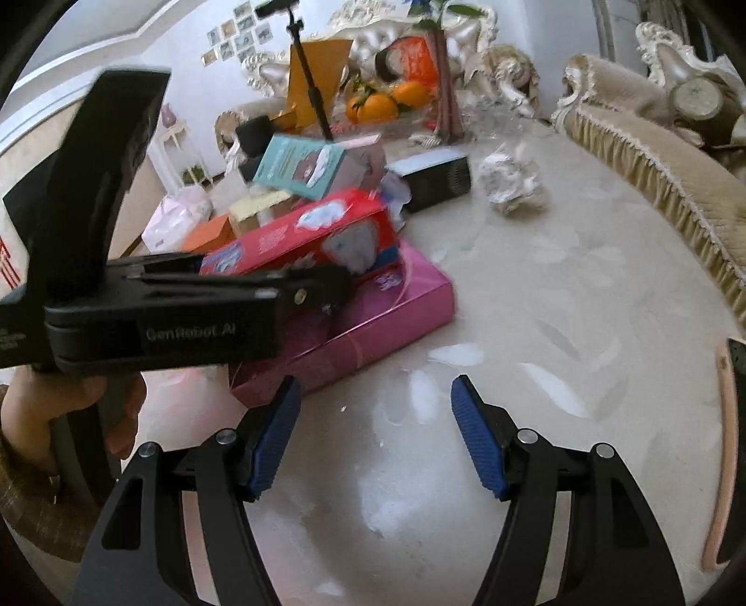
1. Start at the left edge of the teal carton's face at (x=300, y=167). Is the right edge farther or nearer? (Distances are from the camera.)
Nearer.
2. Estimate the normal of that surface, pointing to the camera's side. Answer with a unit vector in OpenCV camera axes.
[-0.41, 0.05, -0.91]
